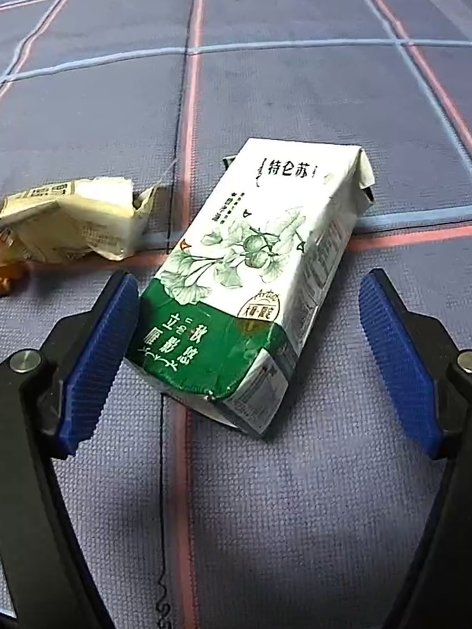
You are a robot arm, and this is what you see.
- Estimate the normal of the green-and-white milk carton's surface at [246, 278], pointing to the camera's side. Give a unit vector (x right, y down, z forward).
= (-0.24, -0.48, -0.85)
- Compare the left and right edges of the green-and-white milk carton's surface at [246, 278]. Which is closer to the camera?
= the right edge
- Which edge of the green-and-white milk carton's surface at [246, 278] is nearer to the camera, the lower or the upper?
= the lower edge
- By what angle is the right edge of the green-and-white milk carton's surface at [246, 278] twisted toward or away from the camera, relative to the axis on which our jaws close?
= 13 degrees toward the camera
